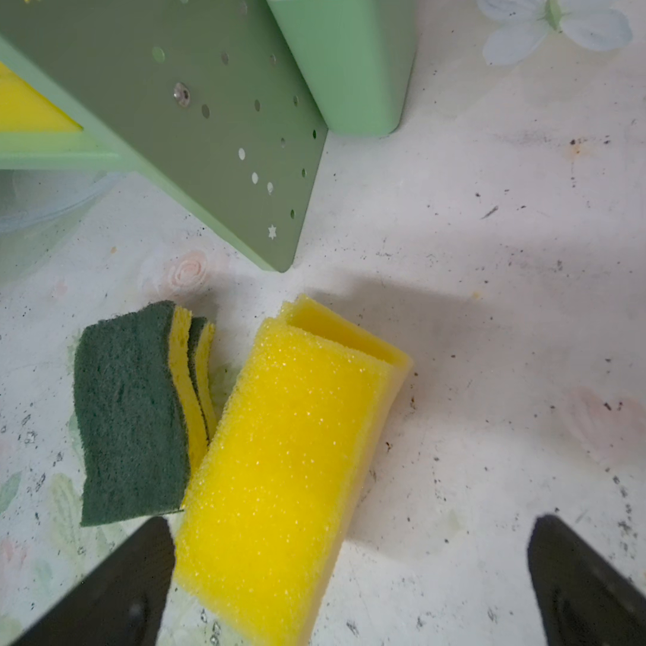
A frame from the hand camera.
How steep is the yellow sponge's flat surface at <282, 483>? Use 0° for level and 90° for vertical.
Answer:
1°.
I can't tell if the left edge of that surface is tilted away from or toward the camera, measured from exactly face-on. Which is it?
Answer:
Away from the camera.
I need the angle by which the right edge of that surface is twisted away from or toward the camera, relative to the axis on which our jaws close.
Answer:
Toward the camera by 18°.
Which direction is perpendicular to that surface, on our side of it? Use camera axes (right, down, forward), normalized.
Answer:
[-0.36, -0.26, -0.89]
